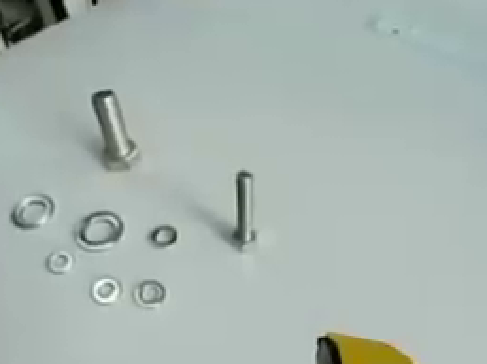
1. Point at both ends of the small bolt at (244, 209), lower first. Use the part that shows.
(242, 248) and (244, 170)
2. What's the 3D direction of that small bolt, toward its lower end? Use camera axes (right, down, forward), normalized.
[0.00, 0.72, 0.69]
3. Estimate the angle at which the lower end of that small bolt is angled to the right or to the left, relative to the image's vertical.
left by 1 deg
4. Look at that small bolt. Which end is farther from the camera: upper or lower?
lower
